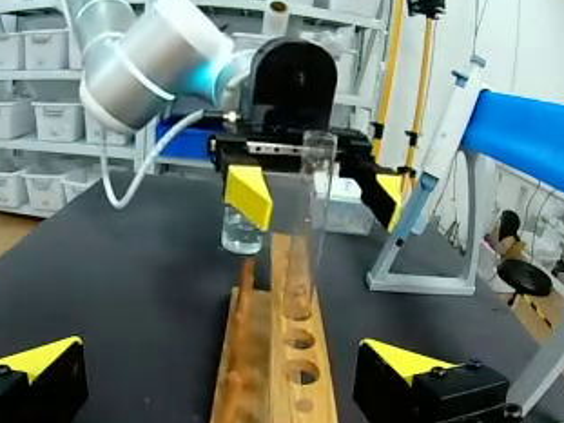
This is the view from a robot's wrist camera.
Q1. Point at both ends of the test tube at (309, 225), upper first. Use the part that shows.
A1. (321, 131) and (293, 319)

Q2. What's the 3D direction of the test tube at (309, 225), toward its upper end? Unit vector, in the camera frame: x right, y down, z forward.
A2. [0.11, -0.94, -0.32]

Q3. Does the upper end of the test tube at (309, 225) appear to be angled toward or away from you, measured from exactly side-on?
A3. Toward.

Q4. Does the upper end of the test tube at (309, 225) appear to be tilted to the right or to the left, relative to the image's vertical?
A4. Right.

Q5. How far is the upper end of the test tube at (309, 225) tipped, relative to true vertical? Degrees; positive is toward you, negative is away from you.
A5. -1

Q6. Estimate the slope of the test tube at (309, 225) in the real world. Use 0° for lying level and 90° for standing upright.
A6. 88°.

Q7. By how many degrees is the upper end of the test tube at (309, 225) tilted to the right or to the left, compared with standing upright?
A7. 2° left.

